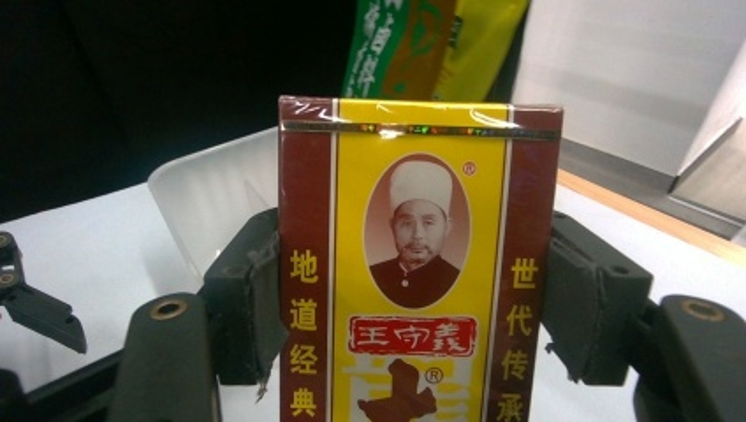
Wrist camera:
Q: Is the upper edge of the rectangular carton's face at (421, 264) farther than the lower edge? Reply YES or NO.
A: NO
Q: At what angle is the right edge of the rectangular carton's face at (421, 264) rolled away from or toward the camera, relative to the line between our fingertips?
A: 0°.
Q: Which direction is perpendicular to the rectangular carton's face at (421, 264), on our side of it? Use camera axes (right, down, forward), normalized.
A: (0.00, 0.14, -0.99)
